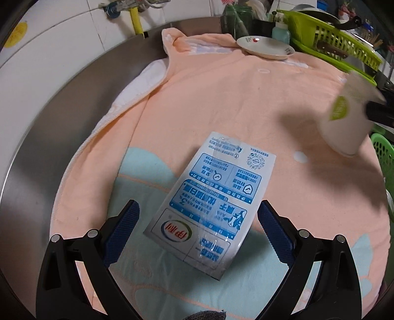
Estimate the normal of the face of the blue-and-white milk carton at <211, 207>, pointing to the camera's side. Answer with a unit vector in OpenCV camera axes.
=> (-0.12, -0.51, -0.85)
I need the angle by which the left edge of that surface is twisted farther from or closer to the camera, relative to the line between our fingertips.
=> 7° farther
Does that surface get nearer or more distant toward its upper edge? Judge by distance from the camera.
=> More distant
